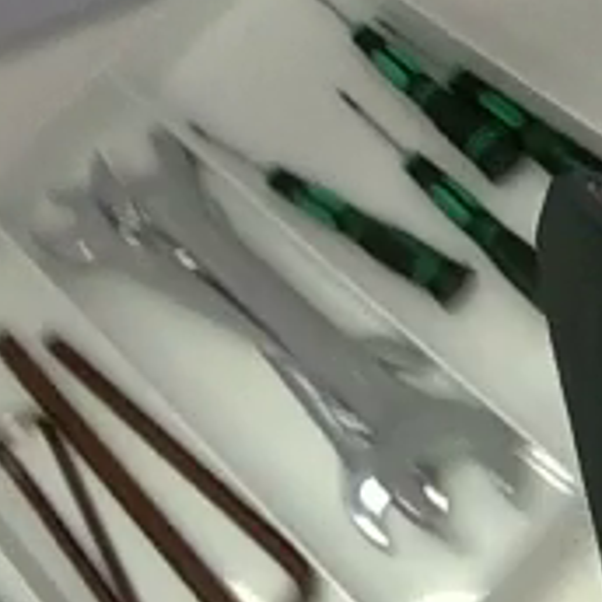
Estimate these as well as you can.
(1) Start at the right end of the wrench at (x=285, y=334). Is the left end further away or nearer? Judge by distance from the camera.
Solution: further away
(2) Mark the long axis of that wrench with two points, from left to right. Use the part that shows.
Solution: (x=88, y=151) and (x=494, y=529)
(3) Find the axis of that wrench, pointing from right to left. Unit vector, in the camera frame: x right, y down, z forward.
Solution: x=-0.67, y=-0.59, z=0.45
